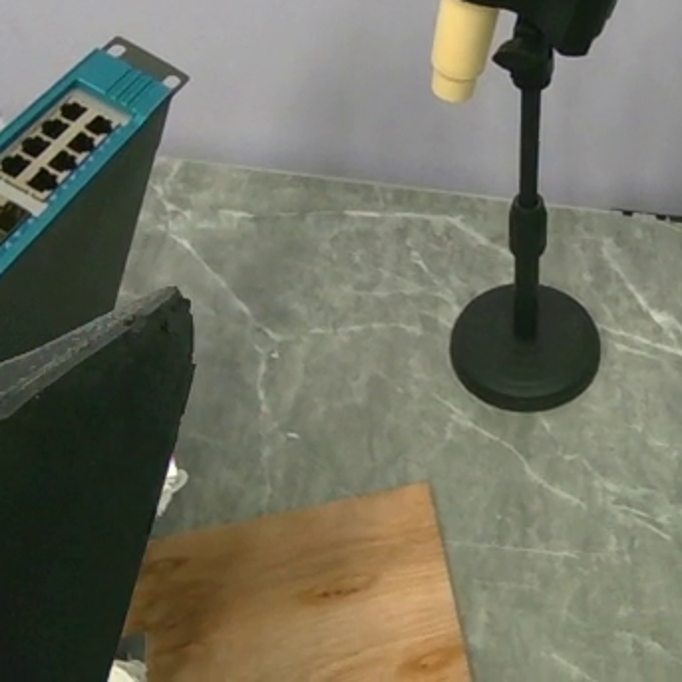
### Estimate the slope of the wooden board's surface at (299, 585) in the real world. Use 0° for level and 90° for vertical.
1°

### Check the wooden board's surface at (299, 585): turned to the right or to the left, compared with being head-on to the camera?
left

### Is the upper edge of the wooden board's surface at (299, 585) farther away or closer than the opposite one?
farther away

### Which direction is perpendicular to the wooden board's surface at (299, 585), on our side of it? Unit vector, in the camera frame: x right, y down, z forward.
x=-0.12, y=-0.63, z=-0.77

